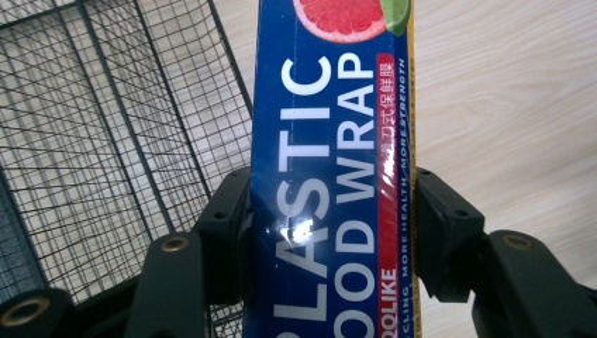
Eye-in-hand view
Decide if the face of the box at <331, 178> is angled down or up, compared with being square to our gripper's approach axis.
Up
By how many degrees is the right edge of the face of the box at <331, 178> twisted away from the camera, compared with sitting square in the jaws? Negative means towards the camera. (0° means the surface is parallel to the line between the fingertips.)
-9
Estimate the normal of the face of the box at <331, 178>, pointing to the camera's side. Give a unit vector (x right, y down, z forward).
x=-0.16, y=-0.14, z=-0.98
